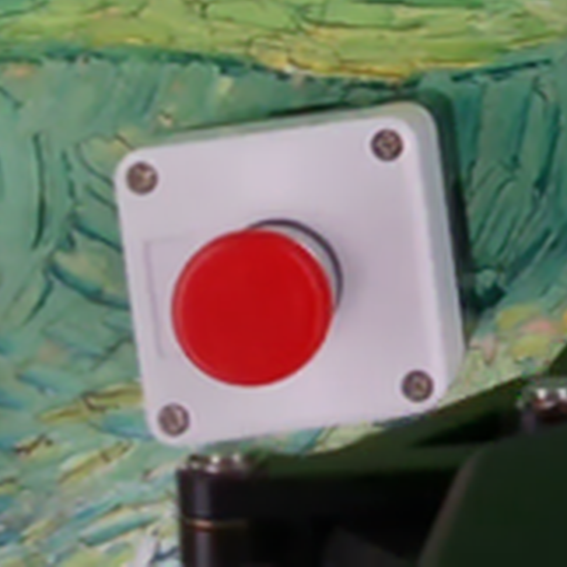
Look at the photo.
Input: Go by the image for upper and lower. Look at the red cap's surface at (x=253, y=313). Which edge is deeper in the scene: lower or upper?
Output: Lower
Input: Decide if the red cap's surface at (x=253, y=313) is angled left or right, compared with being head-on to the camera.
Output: Left
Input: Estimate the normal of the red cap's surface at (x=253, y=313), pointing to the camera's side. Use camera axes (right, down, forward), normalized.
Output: (-0.18, 0.16, -0.97)
